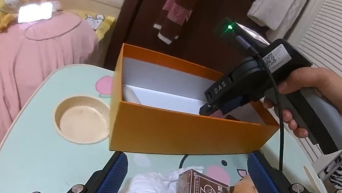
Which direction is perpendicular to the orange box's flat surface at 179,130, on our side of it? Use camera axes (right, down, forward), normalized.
[0.21, 0.64, -0.74]
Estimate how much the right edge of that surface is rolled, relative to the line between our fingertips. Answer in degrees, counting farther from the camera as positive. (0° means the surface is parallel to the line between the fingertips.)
16
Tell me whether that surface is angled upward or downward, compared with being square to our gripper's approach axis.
Down
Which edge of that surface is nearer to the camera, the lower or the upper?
Upper
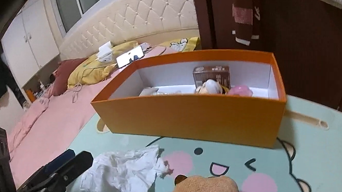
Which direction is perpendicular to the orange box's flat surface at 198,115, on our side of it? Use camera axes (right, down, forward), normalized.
[-0.38, 0.59, -0.71]
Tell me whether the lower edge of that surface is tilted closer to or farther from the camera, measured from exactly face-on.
Farther
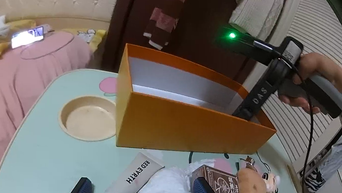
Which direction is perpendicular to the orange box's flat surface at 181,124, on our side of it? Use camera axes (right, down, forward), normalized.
[0.22, 0.63, -0.74]
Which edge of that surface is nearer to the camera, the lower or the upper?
Upper
